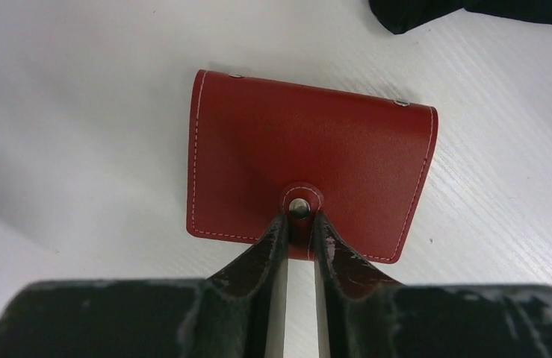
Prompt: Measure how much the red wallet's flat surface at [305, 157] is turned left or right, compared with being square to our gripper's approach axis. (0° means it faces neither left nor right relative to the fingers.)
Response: 2° right.

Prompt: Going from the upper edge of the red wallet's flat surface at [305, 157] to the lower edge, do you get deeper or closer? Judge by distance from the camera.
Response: Deeper.

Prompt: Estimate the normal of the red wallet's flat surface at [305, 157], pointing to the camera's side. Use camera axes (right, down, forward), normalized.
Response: x=-0.05, y=0.26, z=-0.96

